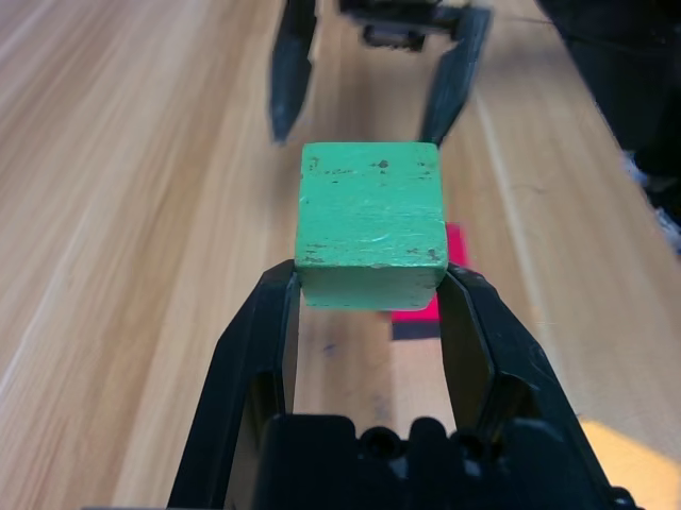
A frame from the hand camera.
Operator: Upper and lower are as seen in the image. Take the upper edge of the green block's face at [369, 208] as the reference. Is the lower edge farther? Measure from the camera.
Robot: Nope.
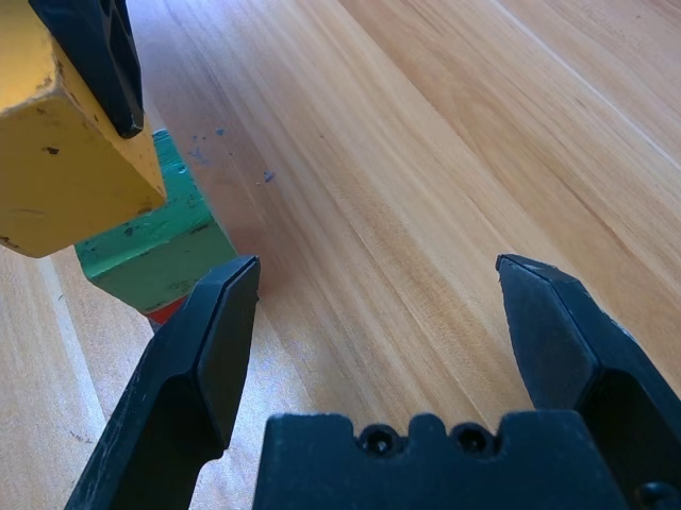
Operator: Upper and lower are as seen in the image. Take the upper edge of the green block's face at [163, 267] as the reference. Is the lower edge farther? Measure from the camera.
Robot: Yep.
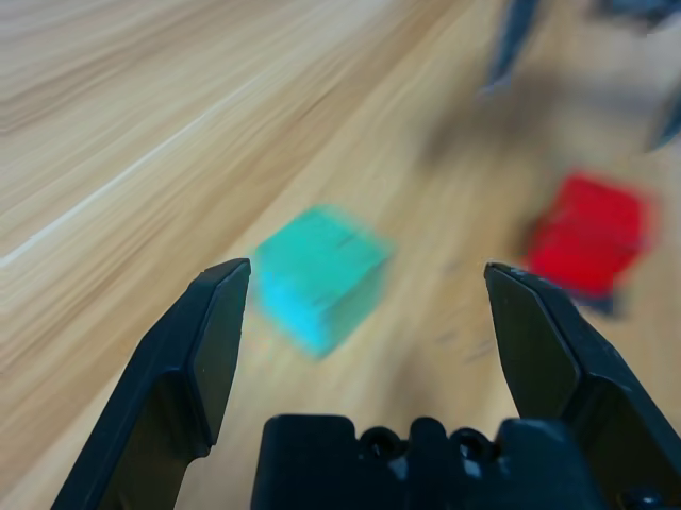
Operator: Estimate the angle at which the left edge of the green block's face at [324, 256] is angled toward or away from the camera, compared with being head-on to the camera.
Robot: 3 deg toward.
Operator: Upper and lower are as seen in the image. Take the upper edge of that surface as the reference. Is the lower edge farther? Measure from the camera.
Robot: Nope.
